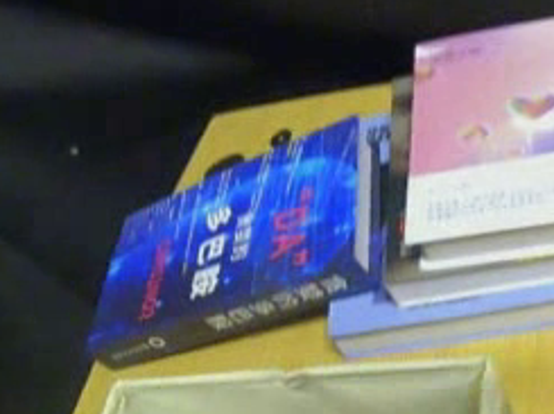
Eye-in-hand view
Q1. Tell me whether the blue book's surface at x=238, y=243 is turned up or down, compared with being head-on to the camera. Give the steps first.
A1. Normal (right, down, forward): (-0.58, -0.59, -0.56)
Result: up

